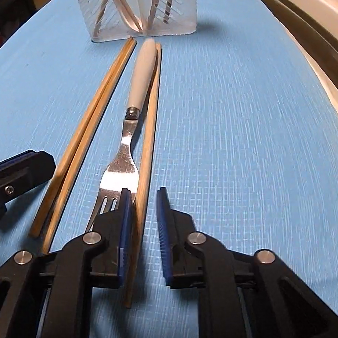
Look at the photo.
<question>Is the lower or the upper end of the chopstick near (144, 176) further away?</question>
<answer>upper</answer>
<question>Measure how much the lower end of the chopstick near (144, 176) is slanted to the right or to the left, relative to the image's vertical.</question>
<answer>7 degrees left</answer>
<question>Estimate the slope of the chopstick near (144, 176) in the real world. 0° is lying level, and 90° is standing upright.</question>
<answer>1 degree</answer>
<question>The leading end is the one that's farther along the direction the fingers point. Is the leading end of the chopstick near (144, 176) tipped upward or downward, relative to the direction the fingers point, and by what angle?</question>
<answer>39 degrees up</answer>
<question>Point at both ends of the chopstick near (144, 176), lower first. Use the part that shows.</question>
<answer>(127, 307) and (160, 43)</answer>
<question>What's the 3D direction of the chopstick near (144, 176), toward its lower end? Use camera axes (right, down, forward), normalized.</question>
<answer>[-0.05, 0.87, -0.49]</answer>
